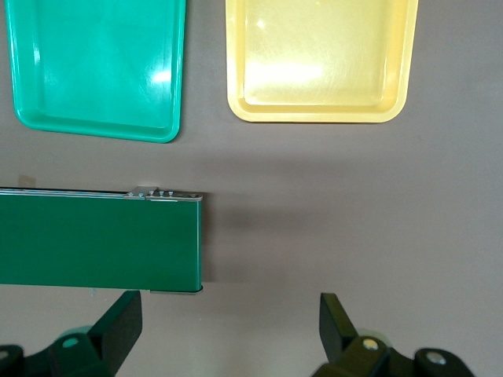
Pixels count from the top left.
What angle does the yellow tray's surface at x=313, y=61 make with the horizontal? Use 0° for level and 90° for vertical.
0°

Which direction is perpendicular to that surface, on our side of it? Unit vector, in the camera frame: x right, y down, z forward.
[-0.02, 0.24, -0.97]

